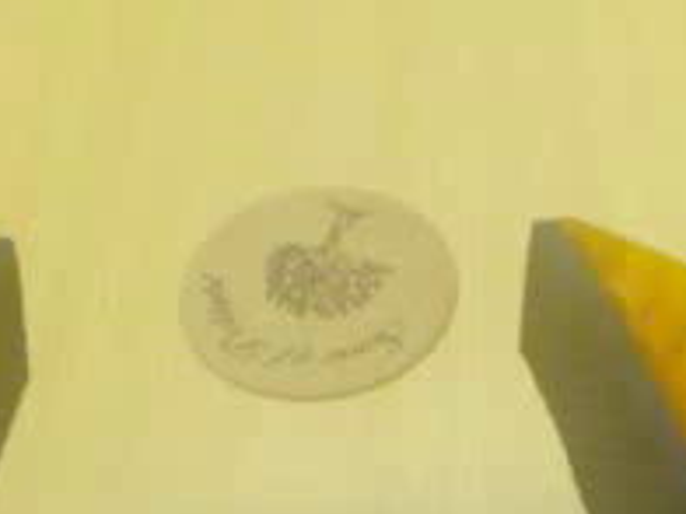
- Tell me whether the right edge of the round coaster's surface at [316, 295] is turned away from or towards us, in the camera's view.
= Towards
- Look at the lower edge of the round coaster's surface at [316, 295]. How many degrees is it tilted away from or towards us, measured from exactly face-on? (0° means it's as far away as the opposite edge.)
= 26 degrees towards
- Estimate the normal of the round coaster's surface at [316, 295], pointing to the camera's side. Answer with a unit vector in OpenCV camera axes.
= [-0.15, -0.47, -0.87]
